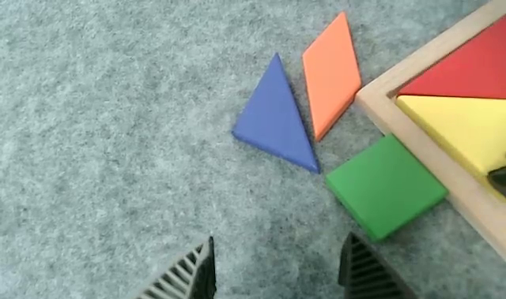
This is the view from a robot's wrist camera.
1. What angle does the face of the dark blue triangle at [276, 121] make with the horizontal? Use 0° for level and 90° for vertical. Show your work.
Normal (right, down, forward): x=-0.24, y=-0.40, z=-0.88
Up: x=-0.17, y=-0.44, z=-0.88
Result: 4 degrees
